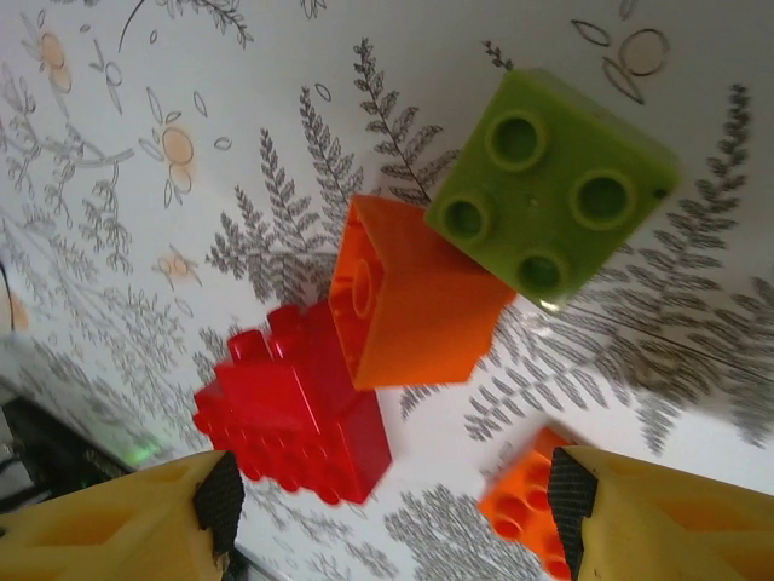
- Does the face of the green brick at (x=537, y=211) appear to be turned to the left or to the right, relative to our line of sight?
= left
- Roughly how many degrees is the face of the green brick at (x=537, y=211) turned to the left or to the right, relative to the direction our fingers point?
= left by 29°
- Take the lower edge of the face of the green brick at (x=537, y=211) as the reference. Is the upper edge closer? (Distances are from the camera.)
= yes
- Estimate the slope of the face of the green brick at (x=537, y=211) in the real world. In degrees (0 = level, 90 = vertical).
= 5°
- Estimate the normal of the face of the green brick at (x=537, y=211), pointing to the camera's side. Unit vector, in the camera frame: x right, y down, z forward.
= [-0.48, 0.31, -0.82]
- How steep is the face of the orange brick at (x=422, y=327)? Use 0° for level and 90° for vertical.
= 46°
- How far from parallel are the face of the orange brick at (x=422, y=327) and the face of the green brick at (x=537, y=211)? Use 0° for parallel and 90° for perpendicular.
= 48°
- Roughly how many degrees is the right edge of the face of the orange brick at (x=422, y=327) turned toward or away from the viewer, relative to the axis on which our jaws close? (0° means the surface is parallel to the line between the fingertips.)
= away by 16°
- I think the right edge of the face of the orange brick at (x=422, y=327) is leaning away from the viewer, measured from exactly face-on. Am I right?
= yes
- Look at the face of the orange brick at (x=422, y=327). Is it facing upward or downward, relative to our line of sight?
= down
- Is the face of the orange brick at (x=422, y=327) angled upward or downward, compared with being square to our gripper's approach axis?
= down
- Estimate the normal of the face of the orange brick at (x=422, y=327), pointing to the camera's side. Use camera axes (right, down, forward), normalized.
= [0.28, 0.59, -0.75]
